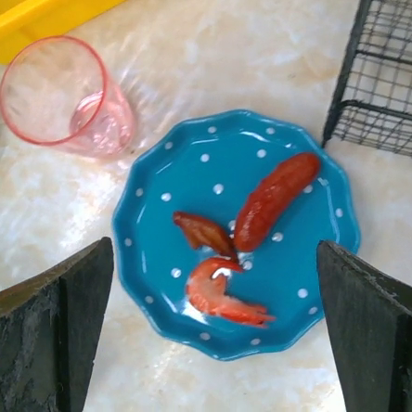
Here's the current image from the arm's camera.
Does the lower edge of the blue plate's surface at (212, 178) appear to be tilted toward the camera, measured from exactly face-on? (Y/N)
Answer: Y
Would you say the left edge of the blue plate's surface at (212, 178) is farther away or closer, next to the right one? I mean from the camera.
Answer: farther away
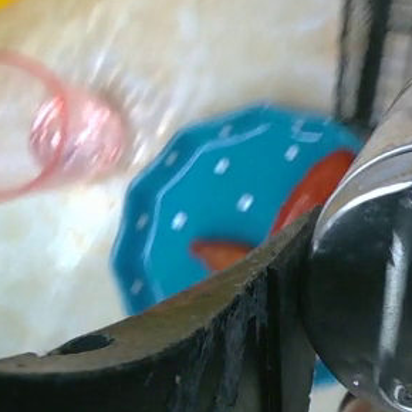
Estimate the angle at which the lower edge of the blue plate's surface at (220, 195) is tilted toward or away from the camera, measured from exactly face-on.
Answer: away by 2°
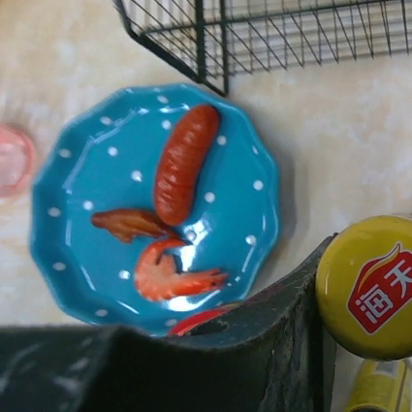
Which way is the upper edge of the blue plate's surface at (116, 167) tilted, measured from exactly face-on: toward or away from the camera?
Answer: away
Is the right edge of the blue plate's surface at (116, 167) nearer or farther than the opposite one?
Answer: nearer
